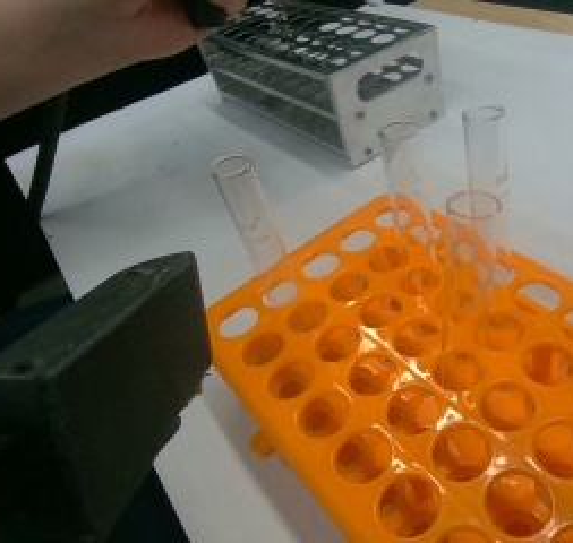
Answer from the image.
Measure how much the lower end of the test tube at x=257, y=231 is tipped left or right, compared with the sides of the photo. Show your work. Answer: Ends: lower x=286, y=303; upper x=227, y=155
Result: Right by 22 degrees
